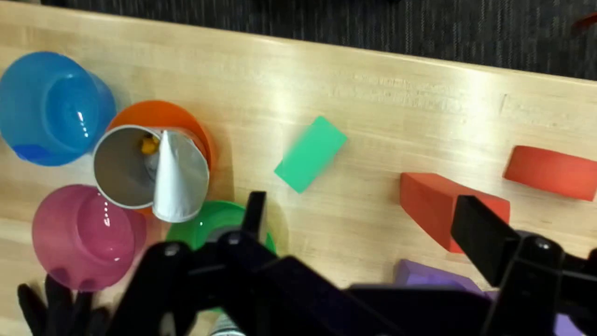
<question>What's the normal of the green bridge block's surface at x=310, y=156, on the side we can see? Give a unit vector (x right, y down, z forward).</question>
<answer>(-0.08, 0.12, -0.99)</answer>
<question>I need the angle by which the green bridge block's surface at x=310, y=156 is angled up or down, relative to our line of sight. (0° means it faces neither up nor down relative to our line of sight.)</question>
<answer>Down by 5°.</answer>
